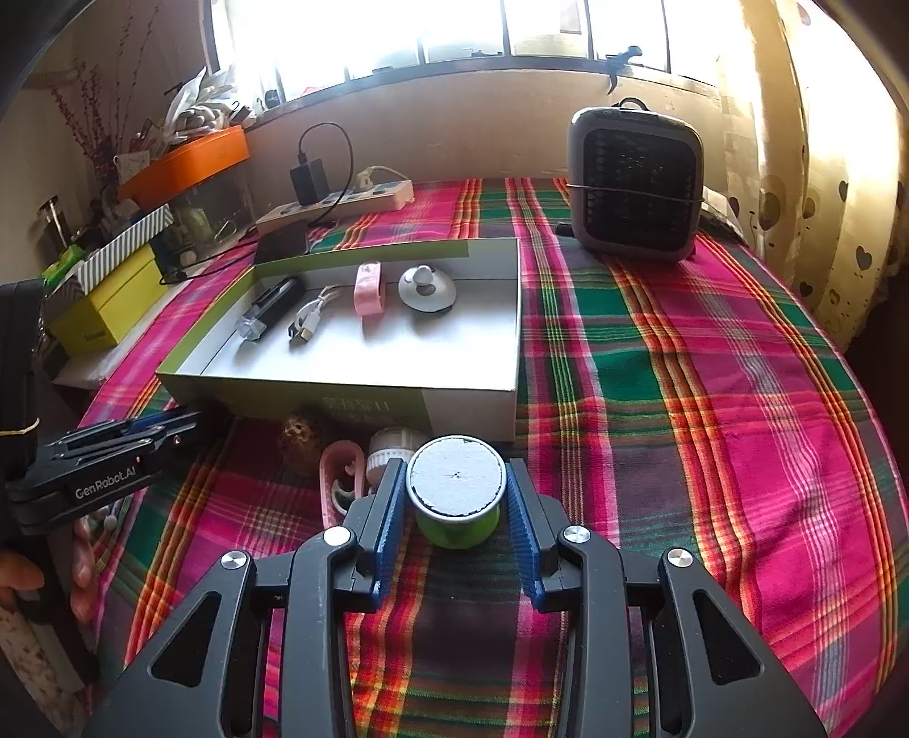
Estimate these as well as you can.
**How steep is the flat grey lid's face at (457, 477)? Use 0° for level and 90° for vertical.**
4 degrees

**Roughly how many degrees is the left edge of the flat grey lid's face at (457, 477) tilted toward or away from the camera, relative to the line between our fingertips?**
3 degrees away

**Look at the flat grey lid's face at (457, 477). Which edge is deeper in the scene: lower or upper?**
Upper

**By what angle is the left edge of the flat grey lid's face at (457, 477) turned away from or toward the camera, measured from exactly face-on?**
3 degrees away

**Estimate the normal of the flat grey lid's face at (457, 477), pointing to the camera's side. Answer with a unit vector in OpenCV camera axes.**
x=-0.05, y=-0.71, z=-0.70

